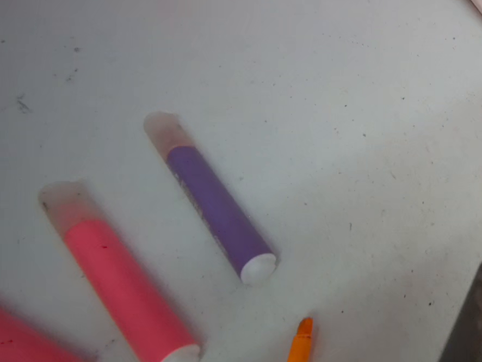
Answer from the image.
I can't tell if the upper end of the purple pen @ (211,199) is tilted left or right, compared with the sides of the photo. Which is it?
left
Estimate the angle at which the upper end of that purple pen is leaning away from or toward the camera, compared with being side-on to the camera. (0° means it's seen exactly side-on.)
46 degrees away from the camera
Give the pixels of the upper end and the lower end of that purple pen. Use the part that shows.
(153,113) and (265,278)
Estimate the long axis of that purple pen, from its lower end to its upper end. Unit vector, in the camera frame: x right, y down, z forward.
x=-0.41, y=-0.59, z=0.69
